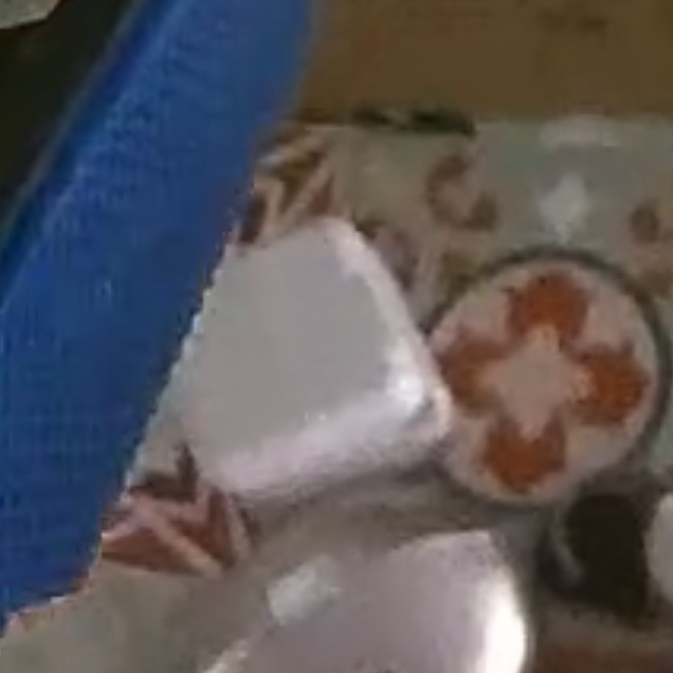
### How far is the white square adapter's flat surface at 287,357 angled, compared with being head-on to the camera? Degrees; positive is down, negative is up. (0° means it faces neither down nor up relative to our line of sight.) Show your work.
Normal (right, down, forward): x=-0.35, y=-0.37, z=-0.86
Result: -23

